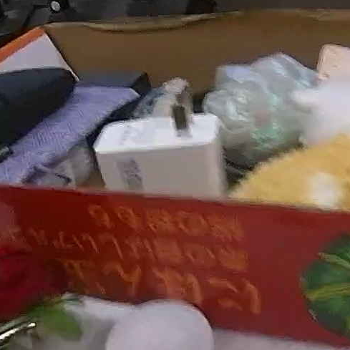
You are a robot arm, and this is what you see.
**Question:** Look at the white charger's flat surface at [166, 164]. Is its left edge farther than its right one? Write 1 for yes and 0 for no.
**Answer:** 1

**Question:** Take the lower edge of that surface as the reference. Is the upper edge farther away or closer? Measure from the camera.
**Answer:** Closer

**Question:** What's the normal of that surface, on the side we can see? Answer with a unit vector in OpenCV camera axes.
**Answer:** x=-0.16, y=0.56, z=-0.81

